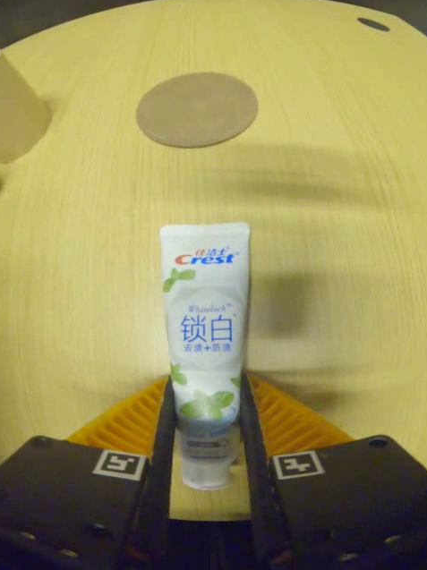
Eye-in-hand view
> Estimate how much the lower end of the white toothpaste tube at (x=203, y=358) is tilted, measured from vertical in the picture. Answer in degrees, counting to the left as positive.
-3
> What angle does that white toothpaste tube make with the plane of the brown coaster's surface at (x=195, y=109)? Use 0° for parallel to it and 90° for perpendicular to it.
10 degrees
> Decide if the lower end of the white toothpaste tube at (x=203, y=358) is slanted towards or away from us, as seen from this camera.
away
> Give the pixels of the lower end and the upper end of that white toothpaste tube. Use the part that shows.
(x=211, y=489) and (x=198, y=223)
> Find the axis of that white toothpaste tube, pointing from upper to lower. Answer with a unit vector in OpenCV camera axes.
x=0.03, y=1.00, z=0.09
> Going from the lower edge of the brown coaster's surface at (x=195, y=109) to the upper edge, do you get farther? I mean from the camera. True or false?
true
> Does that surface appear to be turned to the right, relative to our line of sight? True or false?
false
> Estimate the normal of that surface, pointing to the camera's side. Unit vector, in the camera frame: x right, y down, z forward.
x=-0.07, y=-0.08, z=-0.99
